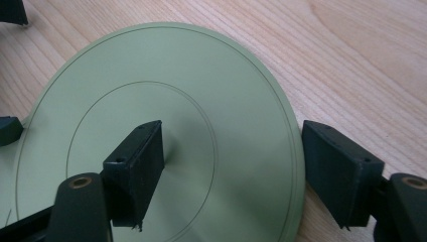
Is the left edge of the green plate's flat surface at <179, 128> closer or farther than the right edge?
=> farther
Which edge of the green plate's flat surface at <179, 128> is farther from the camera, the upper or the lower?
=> upper
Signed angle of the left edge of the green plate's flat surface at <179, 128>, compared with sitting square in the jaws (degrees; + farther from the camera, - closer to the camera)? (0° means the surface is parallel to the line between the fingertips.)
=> 11
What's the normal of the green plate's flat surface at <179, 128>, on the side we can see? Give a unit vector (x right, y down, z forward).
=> (-0.19, -0.21, -0.96)
